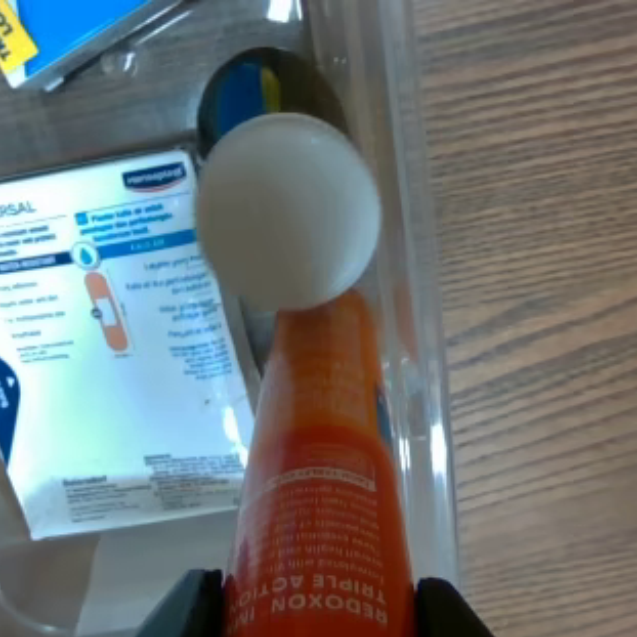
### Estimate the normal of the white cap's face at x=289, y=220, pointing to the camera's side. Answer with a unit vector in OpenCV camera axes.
x=0.02, y=0.30, z=-0.95

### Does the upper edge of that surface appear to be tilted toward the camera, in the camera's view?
yes

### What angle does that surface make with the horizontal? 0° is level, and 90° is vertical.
3 degrees

